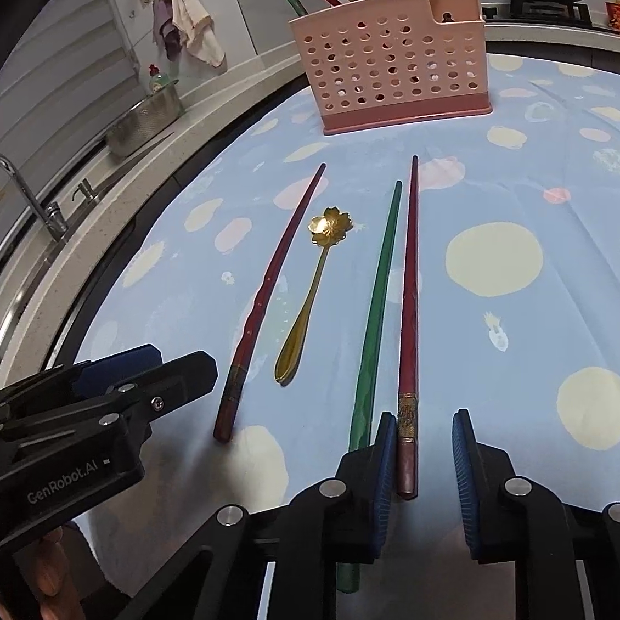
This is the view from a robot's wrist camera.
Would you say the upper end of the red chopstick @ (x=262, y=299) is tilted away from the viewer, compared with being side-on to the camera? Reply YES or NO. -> YES
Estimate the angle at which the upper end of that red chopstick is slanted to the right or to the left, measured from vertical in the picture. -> right by 21 deg
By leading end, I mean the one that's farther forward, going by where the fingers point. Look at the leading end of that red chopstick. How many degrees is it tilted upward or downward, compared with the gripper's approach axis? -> up by 42 deg
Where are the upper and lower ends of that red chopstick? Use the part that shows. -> (x=324, y=163) and (x=220, y=442)
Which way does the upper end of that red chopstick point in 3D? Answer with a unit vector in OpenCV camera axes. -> (0.22, -0.79, 0.57)
